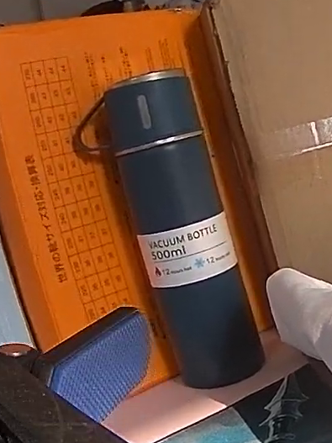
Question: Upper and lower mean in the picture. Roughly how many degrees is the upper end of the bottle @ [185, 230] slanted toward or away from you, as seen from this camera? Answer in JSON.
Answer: {"direction": "toward", "degrees": 7}

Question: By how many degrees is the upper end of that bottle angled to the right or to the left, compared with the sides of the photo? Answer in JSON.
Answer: {"direction": "left", "degrees": 15}

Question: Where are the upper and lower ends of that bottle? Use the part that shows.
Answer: [148, 74] and [229, 385]

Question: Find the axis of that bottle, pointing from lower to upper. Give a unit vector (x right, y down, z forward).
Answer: [-0.25, -0.96, -0.09]

